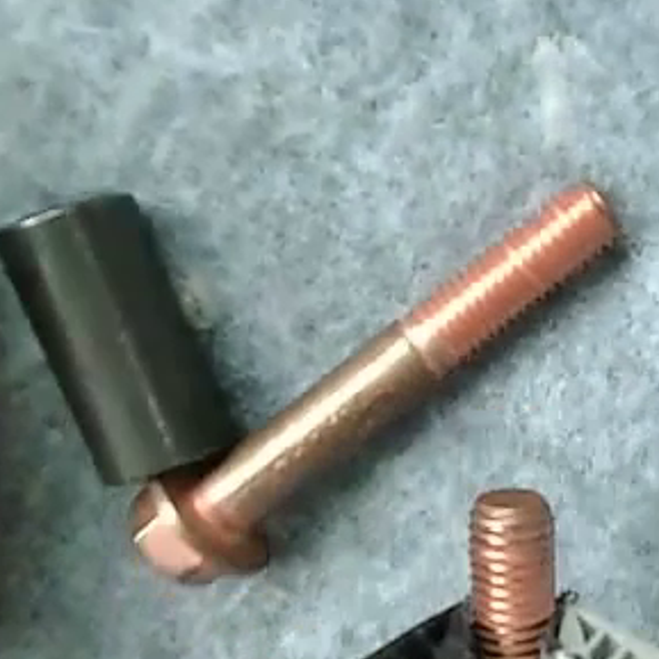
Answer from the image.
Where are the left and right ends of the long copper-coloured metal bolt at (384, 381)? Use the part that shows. (155, 567) and (605, 201)
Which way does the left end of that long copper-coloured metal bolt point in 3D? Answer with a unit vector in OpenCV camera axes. [-0.74, 0.63, 0.24]
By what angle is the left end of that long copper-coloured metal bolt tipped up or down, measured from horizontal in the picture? down by 39 degrees
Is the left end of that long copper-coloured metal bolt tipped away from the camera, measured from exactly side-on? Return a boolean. true
